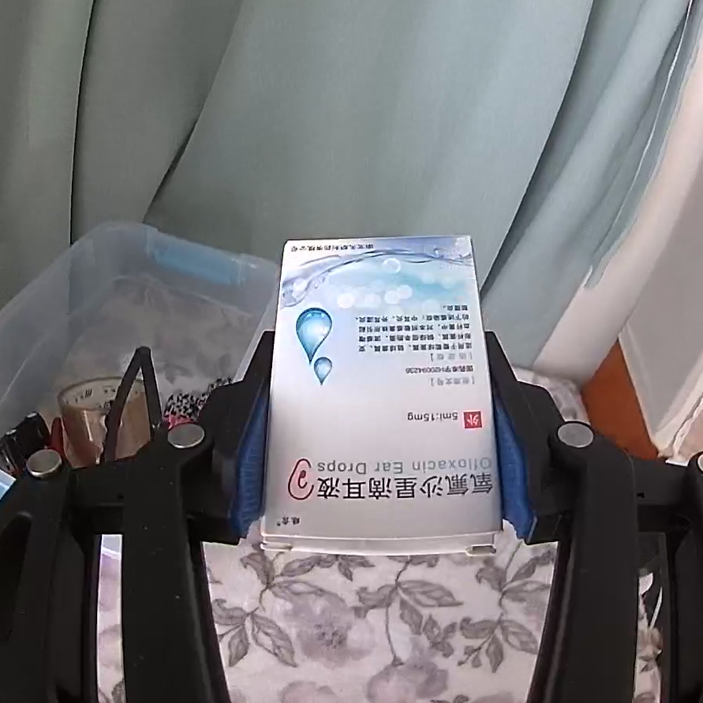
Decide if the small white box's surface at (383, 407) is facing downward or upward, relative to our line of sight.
Upward
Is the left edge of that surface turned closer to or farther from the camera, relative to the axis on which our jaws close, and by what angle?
Farther from the camera by 4°
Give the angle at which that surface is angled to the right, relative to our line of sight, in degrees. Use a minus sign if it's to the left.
-2
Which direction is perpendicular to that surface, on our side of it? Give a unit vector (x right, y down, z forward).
x=-0.09, y=-0.36, z=-0.93
